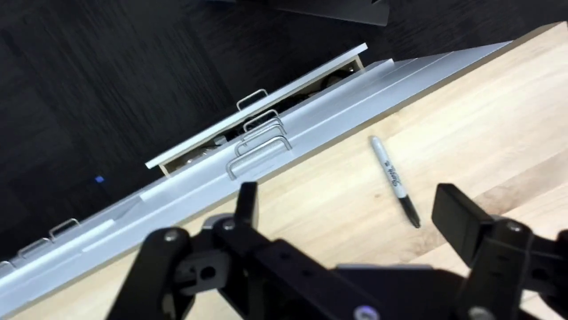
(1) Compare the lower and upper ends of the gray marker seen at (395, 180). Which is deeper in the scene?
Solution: The lower end.
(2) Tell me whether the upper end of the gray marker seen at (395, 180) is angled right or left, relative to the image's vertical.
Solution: Left.
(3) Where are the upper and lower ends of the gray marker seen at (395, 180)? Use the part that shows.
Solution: (372, 136) and (418, 227)
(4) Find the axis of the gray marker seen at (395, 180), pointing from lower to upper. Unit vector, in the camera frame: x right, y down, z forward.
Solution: [-0.49, -0.84, -0.22]
